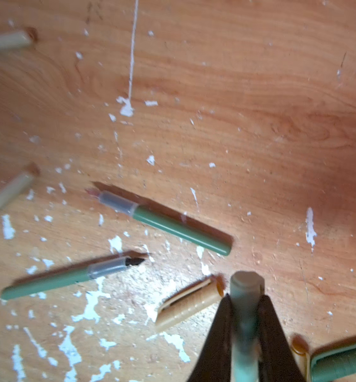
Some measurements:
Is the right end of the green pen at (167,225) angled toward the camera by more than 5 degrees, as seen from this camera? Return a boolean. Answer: true
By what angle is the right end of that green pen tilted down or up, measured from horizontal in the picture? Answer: 23 degrees down
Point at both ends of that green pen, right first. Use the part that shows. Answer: (230,251) and (94,194)
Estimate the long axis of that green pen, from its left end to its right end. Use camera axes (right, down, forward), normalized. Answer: (0.89, 0.36, -0.29)
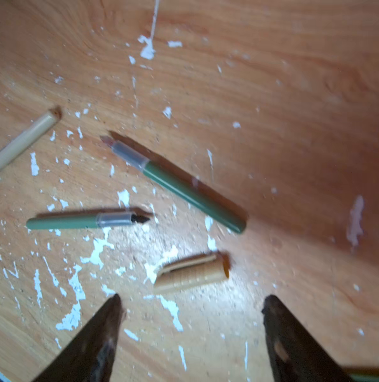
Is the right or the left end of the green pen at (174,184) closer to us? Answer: right
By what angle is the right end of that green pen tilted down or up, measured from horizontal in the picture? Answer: 33 degrees down
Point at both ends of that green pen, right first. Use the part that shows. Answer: (244,229) and (100,136)
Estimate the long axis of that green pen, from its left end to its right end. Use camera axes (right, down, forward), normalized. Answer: (0.85, 0.51, -0.15)
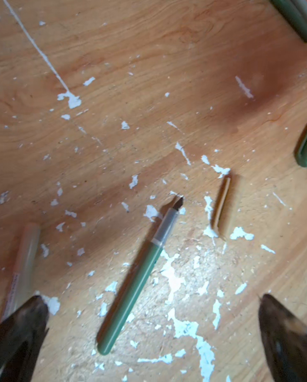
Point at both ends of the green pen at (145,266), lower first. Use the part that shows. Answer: (101,354) and (181,197)
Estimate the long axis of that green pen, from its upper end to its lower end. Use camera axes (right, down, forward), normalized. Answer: (-0.49, 0.84, -0.22)
